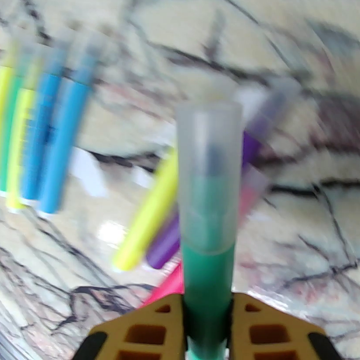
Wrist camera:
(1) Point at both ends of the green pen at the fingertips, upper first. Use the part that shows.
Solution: 212,100 and 206,359
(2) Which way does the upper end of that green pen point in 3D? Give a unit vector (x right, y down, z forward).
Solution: x=-0.01, y=-0.93, z=-0.38
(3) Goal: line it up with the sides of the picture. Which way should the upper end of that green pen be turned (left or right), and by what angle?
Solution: Turn it left by 1°
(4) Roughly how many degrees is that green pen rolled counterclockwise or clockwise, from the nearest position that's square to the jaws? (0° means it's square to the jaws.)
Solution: Clockwise by 2°
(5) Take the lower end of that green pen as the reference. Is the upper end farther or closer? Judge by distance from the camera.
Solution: Closer
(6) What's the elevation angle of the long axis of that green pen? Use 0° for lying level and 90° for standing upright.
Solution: 15°
